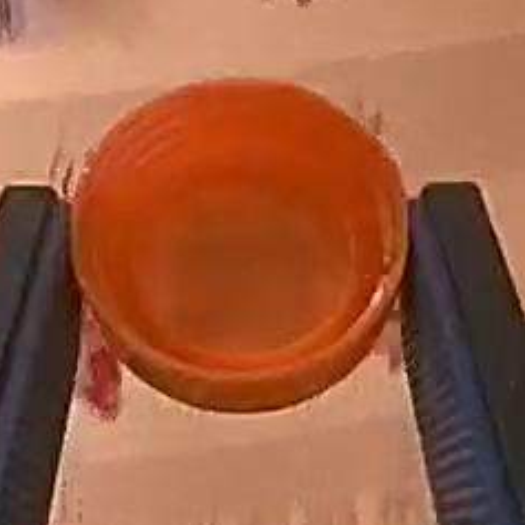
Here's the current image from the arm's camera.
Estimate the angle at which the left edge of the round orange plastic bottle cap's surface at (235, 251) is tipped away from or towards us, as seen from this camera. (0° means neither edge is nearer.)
towards by 4°
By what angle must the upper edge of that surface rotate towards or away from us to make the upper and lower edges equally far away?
turn it towards us by 7°
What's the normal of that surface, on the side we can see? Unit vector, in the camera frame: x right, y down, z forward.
[0.09, -0.11, -0.99]
